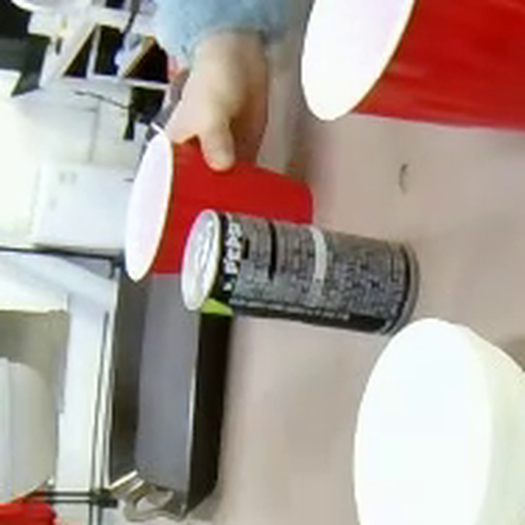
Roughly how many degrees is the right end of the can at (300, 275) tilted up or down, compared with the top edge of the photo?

Down by 9°.

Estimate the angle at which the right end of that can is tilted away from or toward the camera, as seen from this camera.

Away from the camera by 24°.

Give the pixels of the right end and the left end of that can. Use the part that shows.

(416, 295) and (184, 259)

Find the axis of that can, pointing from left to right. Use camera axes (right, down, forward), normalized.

[0.92, 0.16, 0.37]

